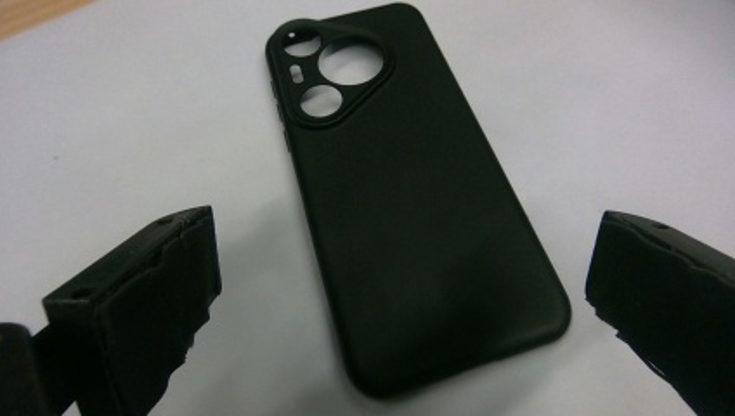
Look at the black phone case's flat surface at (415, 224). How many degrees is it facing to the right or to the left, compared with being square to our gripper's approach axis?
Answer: 2 degrees to the left
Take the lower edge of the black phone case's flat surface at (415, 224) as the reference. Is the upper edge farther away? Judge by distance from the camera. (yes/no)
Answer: Yes
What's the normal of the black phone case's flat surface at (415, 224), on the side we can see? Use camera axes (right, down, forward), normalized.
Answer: (-0.03, -0.39, -0.92)
